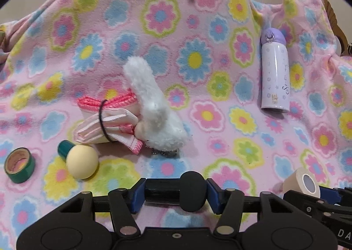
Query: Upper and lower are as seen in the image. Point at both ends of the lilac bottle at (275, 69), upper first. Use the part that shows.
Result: (271, 27) and (275, 111)
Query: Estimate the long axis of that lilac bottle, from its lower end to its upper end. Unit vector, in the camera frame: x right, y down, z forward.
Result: x=0.12, y=-0.99, z=0.02
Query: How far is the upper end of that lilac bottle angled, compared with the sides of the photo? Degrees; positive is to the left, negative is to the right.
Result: 2
